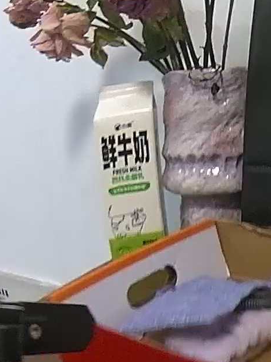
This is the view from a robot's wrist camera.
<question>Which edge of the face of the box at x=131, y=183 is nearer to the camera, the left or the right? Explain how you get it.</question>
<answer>Normal (right, down, forward): [-0.13, 0.16, -0.98]
Result: The right edge</answer>
